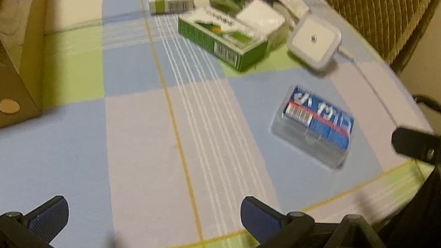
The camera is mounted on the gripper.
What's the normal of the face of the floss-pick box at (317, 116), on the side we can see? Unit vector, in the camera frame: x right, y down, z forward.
(0.10, -0.56, -0.82)
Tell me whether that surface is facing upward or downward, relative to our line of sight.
Up.
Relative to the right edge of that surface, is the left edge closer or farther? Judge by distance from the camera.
Closer.
